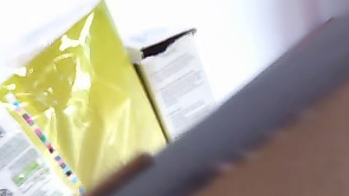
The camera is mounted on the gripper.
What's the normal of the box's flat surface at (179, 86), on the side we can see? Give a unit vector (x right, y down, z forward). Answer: [0.57, 0.13, -0.81]
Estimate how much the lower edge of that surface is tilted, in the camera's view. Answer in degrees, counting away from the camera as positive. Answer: 8
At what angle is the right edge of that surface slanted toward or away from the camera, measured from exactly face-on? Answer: Away from the camera by 36°
